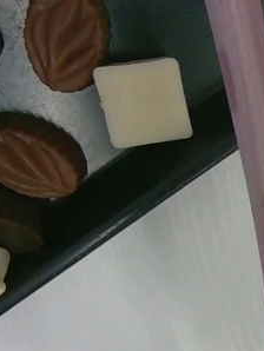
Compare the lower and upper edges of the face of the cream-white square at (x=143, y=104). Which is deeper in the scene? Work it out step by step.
Normal (right, down, forward): [0.00, 0.33, -0.95]
Result: lower
